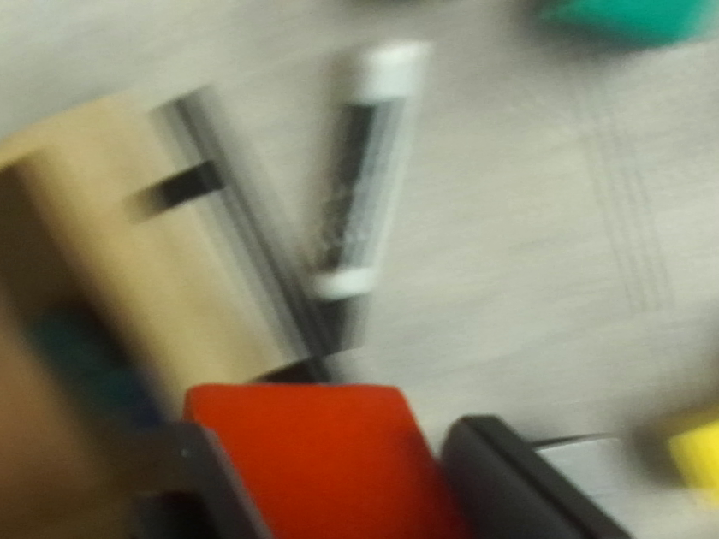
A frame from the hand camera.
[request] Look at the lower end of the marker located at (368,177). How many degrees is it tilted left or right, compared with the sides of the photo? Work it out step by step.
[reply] Ends: lower (343,302); upper (395,40)
Result: left by 11°
